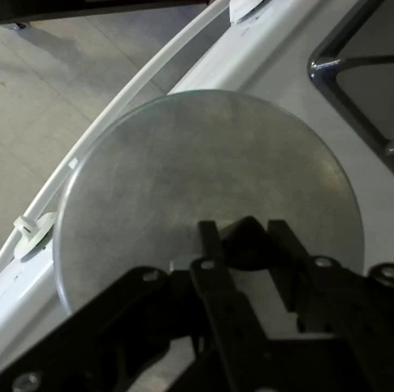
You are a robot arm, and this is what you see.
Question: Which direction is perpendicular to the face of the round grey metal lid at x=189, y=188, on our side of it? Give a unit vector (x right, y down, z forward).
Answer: [0.21, -0.11, -0.97]

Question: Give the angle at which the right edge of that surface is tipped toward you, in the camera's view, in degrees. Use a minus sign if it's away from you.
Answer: -11

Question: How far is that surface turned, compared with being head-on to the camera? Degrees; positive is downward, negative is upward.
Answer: -8

